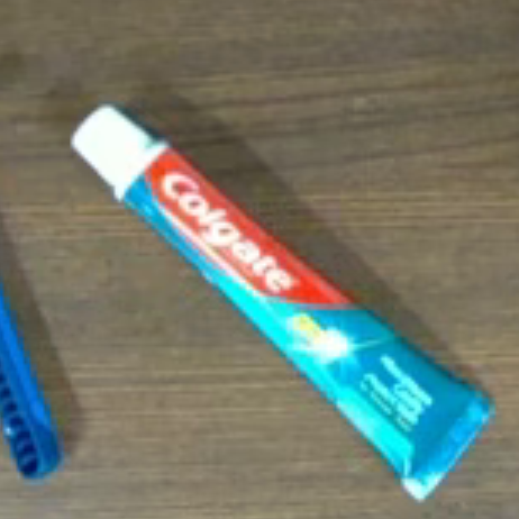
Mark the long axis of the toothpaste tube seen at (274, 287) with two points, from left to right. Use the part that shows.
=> (86, 119) and (461, 455)
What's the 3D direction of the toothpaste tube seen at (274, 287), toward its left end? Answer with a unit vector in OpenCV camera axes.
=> (-0.74, -0.67, 0.01)
